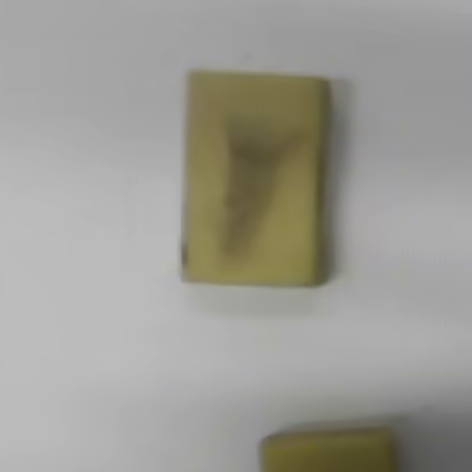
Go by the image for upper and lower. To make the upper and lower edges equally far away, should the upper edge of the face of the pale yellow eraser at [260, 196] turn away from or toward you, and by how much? turn it 6 degrees toward me
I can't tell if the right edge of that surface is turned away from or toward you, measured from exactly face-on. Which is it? toward
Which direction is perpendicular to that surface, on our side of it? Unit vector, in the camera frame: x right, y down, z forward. x=-0.23, y=-0.06, z=-0.97
